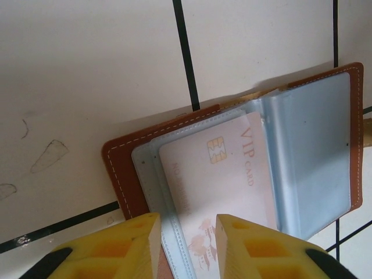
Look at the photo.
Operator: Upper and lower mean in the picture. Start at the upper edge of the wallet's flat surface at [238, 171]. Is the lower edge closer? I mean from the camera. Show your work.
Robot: Normal (right, down, forward): x=0.38, y=0.16, z=-0.91
Result: no
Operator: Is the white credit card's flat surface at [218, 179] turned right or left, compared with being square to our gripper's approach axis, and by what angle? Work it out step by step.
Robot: Normal (right, down, forward): x=0.39, y=0.18, z=-0.90
Fingers: x=0.00, y=-0.44, z=0.90
Result: right by 24°
